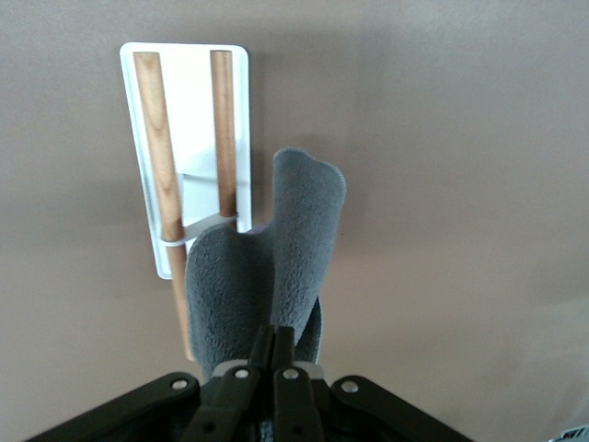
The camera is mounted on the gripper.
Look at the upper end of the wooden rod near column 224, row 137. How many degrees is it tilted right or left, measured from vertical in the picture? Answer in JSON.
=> {"direction": "left", "degrees": 3}
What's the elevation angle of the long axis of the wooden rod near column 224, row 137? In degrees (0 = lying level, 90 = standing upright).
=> 2°
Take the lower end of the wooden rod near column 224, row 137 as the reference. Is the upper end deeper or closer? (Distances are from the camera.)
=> closer
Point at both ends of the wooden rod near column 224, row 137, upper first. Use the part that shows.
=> column 220, row 50 and column 229, row 216
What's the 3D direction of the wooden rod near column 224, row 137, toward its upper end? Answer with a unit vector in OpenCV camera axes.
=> (0.04, -0.87, -0.49)
